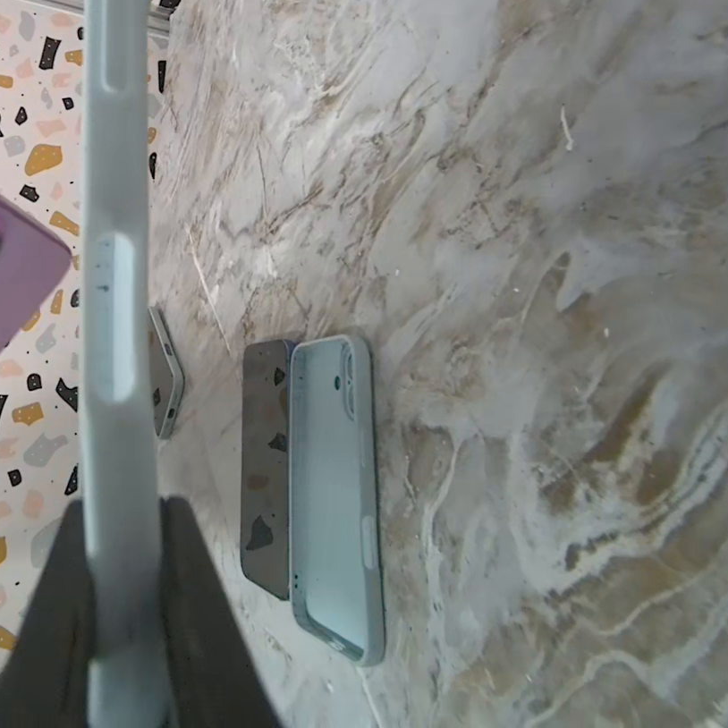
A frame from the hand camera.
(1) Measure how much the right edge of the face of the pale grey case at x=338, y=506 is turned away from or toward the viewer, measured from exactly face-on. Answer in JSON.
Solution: {"direction": "toward", "degrees": 60}
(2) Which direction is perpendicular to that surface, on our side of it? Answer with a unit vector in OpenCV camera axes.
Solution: (-0.84, -0.08, -0.53)
